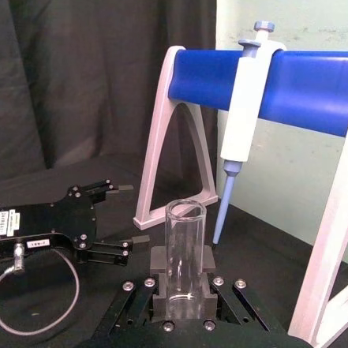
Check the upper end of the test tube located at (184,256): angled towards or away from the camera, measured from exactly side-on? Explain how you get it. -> Ends: upper (185,199); lower (182,320)
Axis, lower to upper (right, down, forward): (0.02, -0.98, -0.19)
Result: towards
